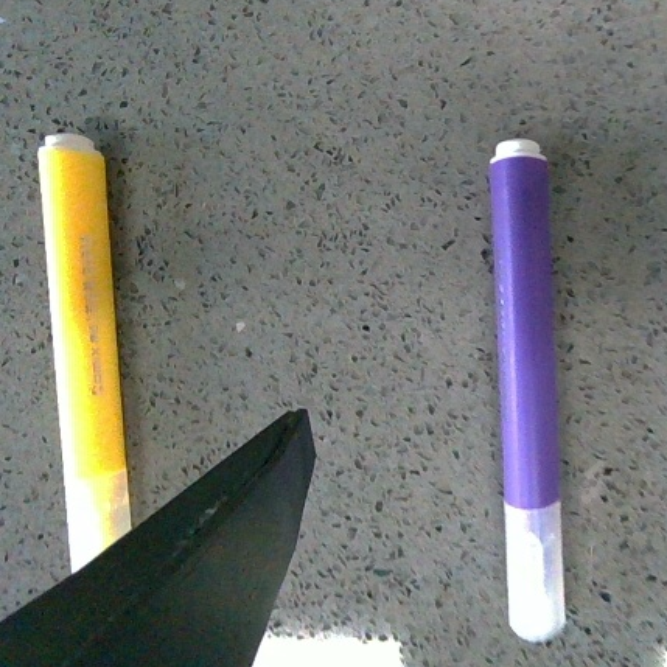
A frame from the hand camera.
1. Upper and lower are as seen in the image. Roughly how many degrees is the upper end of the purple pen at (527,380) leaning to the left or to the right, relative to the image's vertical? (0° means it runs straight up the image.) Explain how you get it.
Ends: upper (519,140); lower (536,641)
Result: left by 2°
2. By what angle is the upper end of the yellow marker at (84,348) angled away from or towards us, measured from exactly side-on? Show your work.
Ends: upper (65,133); lower (104,563)
Axis, lower to upper (right, down, forward): x=-0.09, y=-1.00, z=-0.03
Result: towards by 1°
